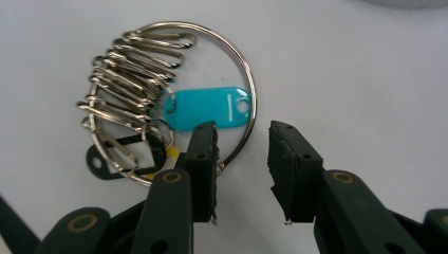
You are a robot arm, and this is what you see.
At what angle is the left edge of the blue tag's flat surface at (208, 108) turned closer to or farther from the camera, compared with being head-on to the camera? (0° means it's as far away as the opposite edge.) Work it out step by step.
Normal (right, down, forward): x=0.09, y=0.11, z=-0.99
Result: 2° closer to the camera.
